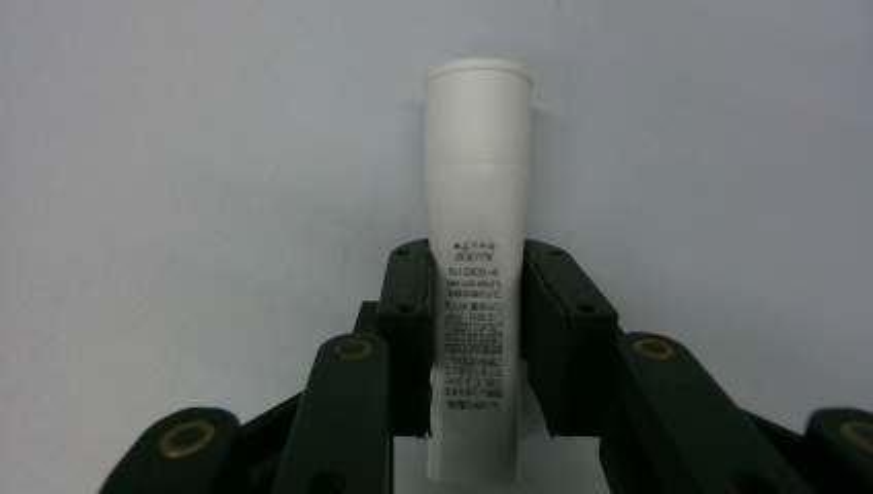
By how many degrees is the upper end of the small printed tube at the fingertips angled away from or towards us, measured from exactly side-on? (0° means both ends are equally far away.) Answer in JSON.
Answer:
{"direction": "towards", "degrees": 6}
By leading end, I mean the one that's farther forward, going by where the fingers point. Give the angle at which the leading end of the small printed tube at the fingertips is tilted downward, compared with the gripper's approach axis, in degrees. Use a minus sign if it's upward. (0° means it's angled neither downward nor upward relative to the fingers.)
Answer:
-74
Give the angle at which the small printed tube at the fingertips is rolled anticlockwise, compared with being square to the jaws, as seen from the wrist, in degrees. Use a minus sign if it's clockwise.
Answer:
0
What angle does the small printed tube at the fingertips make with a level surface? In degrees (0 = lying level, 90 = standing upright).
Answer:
3 degrees.
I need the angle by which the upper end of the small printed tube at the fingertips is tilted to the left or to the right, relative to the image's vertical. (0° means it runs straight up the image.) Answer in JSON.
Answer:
{"direction": "right", "degrees": 1}
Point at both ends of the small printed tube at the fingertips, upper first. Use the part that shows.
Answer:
(478,58) and (472,483)
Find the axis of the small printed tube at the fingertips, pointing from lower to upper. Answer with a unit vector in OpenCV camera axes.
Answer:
x=0.01, y=-1.00, z=-0.04
